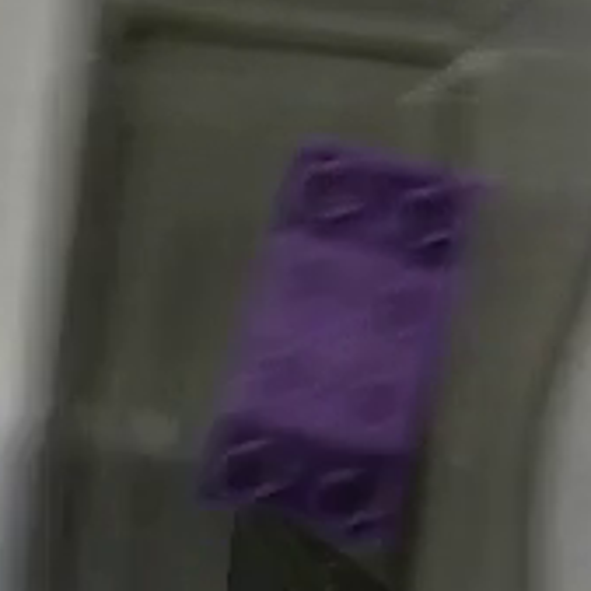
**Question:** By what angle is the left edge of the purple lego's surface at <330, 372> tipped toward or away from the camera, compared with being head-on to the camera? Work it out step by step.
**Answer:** Normal (right, down, forward): (0.08, -0.06, -0.99)
Result: toward by 6 degrees

